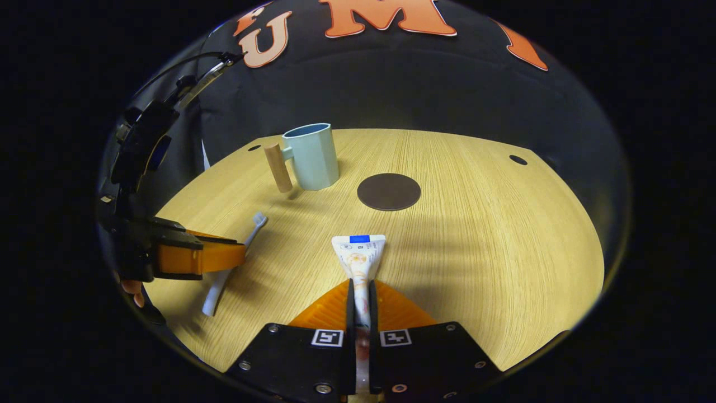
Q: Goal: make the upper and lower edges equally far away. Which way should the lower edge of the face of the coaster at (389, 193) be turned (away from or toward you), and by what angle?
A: Turn it away from me by 49°
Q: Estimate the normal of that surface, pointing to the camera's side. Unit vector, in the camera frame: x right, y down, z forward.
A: x=-0.12, y=-0.72, z=-0.69
